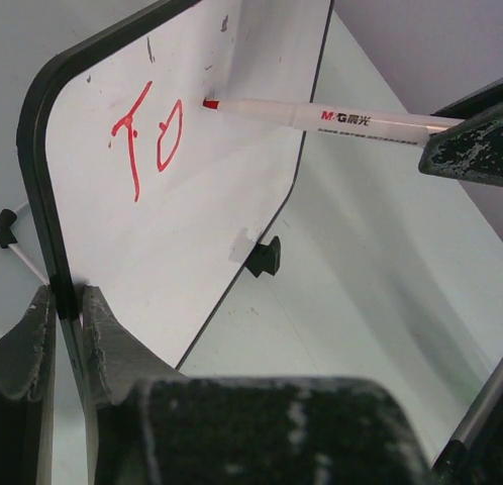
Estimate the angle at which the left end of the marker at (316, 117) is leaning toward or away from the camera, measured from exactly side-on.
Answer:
4° away from the camera
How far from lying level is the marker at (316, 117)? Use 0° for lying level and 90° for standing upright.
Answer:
38°
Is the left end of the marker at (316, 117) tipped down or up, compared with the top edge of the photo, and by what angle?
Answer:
8° up
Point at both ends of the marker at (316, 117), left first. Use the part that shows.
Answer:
(203, 101) and (455, 137)
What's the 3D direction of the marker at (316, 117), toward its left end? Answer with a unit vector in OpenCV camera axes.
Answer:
[-0.95, -0.29, 0.12]
